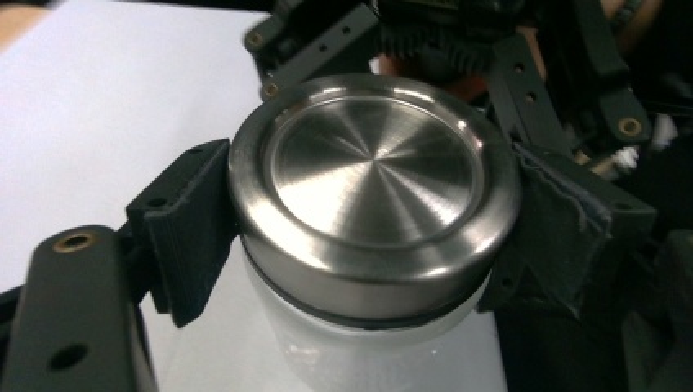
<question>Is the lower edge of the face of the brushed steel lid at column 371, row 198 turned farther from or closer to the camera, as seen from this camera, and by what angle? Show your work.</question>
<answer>Normal (right, down, forward): (0.01, -0.56, -0.83)
Result: 34 degrees closer to the camera</answer>
